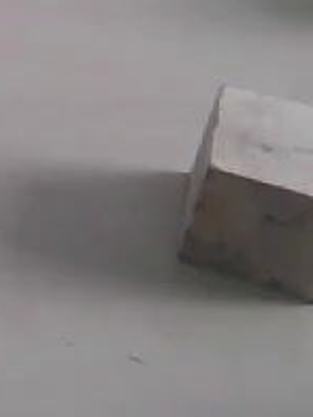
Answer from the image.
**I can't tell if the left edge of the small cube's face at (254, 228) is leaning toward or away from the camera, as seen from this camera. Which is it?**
away from the camera

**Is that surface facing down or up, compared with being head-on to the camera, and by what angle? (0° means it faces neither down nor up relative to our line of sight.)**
down by 42 degrees

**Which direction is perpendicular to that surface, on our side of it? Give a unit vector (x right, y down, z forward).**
x=-0.16, y=0.65, z=-0.74

